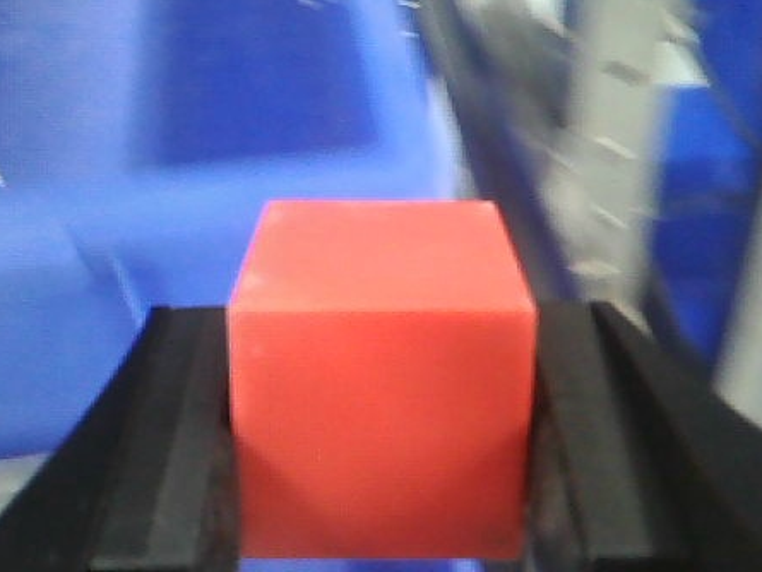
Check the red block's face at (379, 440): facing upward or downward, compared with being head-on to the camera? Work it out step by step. Normal (right, down, forward): (0.06, 0.50, -0.86)
Result: downward
